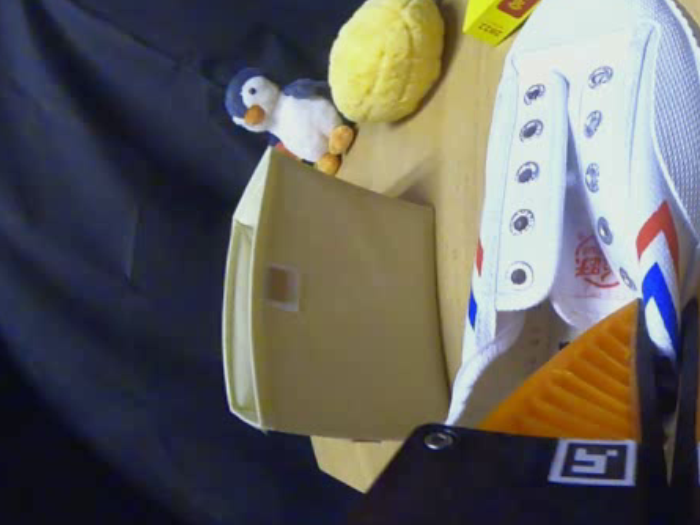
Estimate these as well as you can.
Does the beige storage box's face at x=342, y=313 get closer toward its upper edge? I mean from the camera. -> no
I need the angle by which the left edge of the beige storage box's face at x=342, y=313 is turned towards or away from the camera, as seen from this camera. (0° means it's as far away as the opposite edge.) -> 23° towards the camera
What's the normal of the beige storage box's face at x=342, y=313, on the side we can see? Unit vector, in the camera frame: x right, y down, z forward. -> [0.40, -0.29, -0.87]
